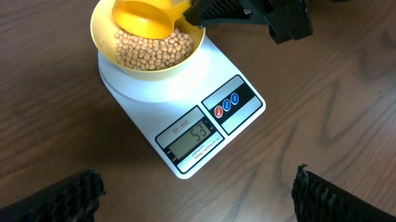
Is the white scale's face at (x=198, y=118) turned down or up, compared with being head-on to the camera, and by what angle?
12 deg up
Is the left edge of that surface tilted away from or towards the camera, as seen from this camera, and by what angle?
10 deg towards
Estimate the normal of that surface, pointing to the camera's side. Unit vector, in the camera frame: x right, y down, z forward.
x=0.17, y=-0.24, z=-0.96
